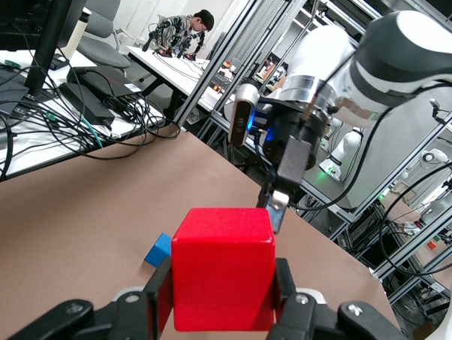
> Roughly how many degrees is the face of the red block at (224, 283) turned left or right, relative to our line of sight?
left by 4°
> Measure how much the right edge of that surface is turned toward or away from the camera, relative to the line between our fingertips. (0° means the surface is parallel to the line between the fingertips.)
0°
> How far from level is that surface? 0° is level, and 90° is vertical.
74°
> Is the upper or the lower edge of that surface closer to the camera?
the upper edge
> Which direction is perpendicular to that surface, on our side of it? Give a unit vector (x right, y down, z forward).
[-0.06, 0.10, -0.99]
